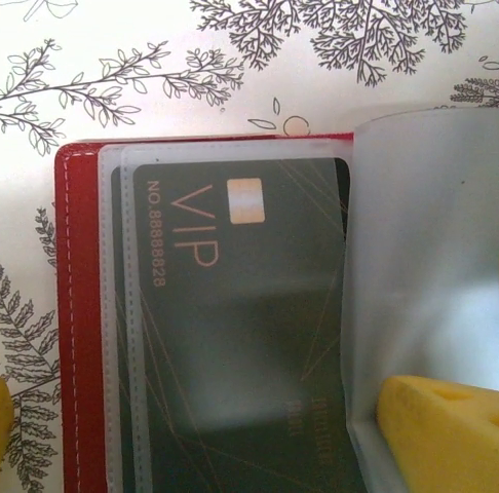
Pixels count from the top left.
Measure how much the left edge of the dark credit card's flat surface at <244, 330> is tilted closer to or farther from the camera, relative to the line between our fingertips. Closer by 3°
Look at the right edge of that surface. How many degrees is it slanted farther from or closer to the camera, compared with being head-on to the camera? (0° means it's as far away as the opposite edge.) Farther by 8°
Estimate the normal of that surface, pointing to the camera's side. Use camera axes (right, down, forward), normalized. (0.15, -0.12, -0.98)
